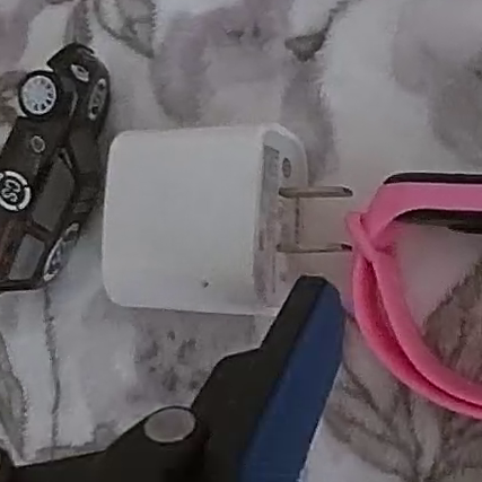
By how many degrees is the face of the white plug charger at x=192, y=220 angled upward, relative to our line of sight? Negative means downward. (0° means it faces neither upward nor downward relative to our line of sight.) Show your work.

Normal (right, down, forward): (-0.47, -0.11, -0.88)
Result: 9

